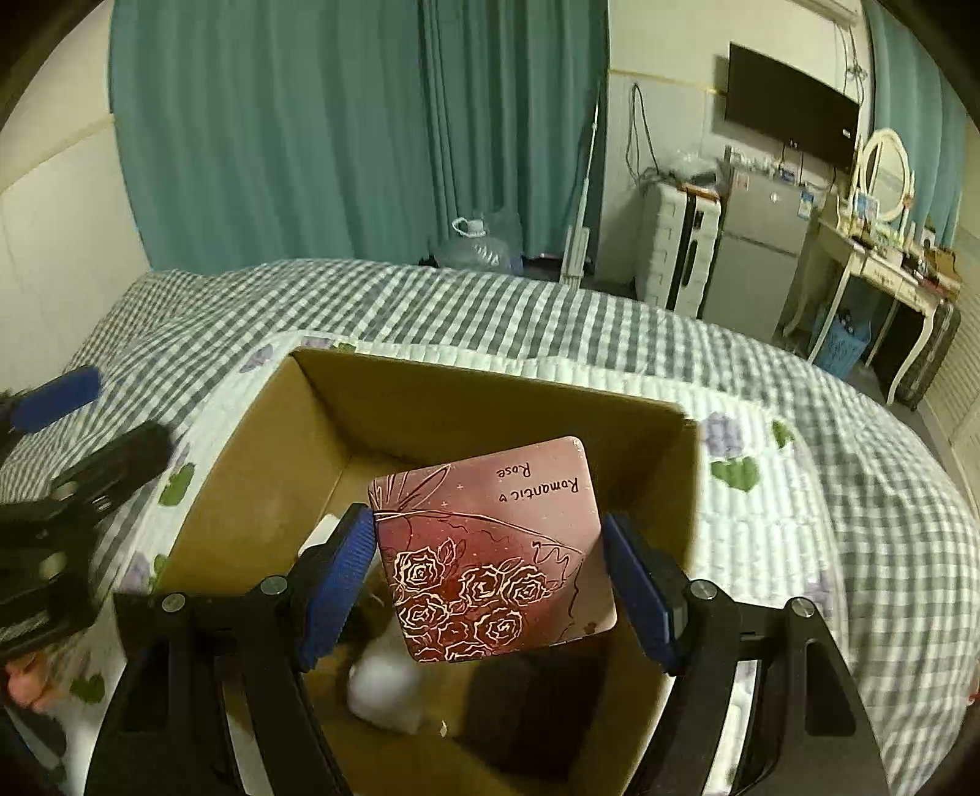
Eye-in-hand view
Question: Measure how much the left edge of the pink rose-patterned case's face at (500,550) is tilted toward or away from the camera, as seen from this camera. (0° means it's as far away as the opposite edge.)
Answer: 3 degrees away.

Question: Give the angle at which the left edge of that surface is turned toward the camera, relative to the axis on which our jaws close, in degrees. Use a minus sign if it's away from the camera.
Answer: -4

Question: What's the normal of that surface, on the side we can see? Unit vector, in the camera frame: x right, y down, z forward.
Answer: x=-0.07, y=-0.28, z=-0.96

